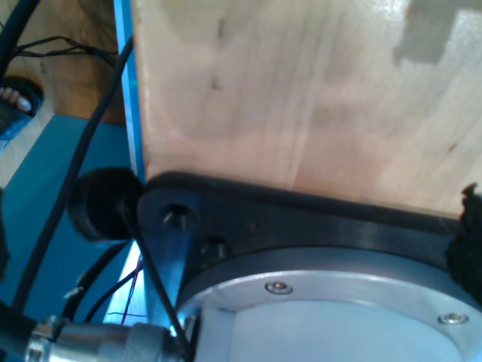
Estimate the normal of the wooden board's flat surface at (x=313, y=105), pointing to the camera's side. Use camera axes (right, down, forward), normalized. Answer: [-0.13, 0.70, -0.70]
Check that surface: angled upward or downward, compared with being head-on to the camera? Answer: Downward
